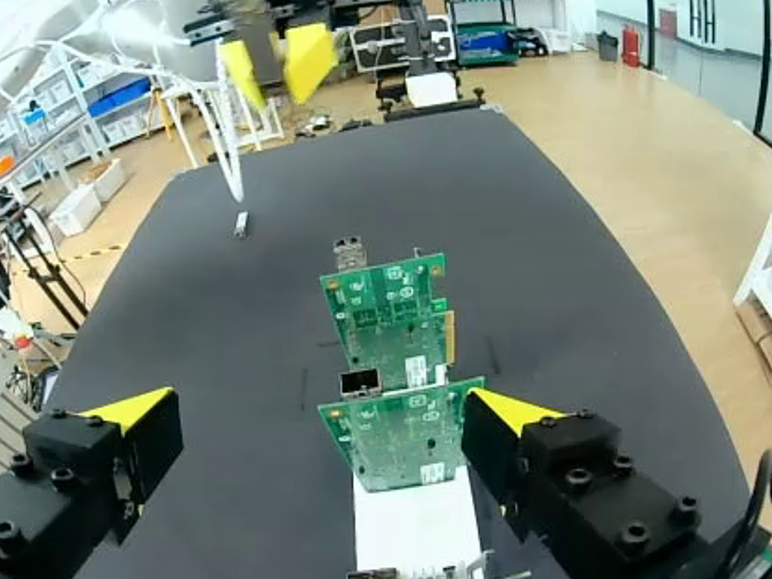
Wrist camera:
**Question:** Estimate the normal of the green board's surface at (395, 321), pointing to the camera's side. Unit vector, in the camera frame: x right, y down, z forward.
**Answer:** [0.13, 0.67, -0.73]

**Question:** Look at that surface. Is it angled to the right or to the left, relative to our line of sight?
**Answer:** right

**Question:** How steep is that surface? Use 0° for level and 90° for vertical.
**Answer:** 88 degrees

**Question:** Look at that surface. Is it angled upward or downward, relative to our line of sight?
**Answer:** down

